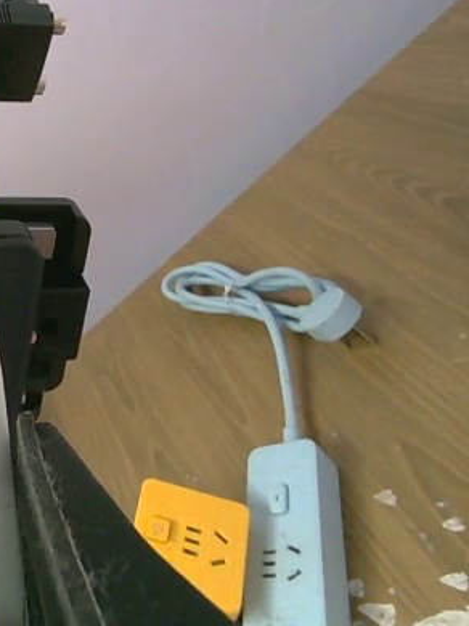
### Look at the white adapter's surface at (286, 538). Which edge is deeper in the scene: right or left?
The left edge

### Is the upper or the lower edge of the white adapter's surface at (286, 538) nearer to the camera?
The lower edge

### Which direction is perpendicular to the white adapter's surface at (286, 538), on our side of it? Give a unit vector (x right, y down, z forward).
(-0.50, -0.61, -0.61)

